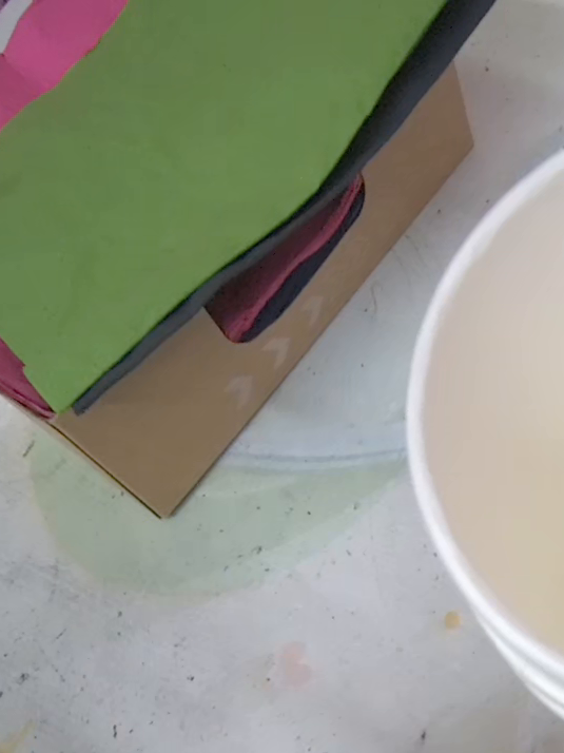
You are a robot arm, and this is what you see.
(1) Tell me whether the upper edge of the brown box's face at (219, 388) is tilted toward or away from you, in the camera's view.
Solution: Toward.
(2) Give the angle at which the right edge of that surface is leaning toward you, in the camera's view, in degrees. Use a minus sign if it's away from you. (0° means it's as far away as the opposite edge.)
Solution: -38
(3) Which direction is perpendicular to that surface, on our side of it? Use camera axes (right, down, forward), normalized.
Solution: [0.62, 0.36, -0.70]
